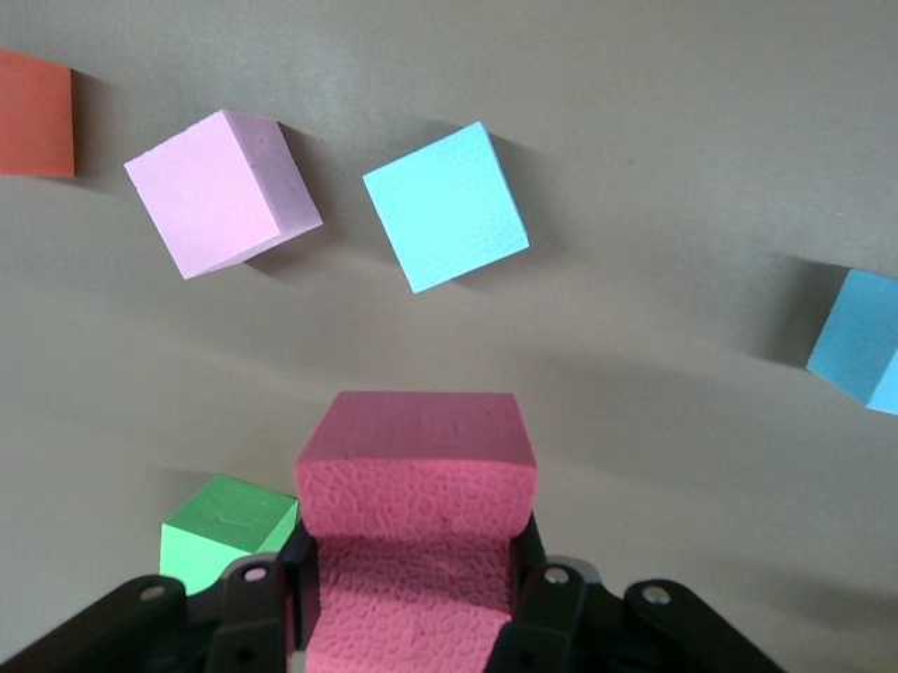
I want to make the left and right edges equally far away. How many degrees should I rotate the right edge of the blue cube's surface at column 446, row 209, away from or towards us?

turn it away from us by 7°

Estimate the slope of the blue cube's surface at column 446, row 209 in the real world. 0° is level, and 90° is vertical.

1°

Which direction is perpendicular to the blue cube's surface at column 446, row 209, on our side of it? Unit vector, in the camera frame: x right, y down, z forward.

[-0.12, 0.27, -0.96]

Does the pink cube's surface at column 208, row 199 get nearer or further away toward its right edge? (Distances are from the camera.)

nearer

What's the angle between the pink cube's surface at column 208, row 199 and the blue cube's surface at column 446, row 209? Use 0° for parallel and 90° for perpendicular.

1°

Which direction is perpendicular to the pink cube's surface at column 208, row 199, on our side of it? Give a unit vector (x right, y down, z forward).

[-0.13, 0.27, -0.95]

